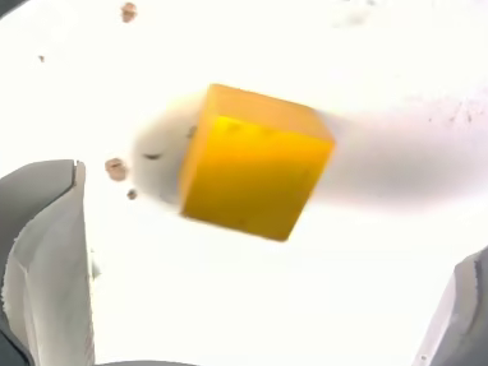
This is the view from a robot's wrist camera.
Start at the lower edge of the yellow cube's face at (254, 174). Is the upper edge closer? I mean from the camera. Yes.
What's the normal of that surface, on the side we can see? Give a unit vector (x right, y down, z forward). x=0.10, y=0.43, z=-0.90
